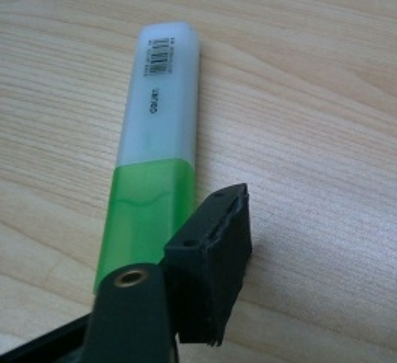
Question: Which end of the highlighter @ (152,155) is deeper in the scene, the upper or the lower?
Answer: upper

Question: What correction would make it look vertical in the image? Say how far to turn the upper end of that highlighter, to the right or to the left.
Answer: turn it 8° left

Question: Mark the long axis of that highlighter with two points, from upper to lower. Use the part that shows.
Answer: (173,19) and (133,290)

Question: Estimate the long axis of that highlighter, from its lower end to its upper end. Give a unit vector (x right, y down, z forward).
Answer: x=0.04, y=-0.85, z=0.52

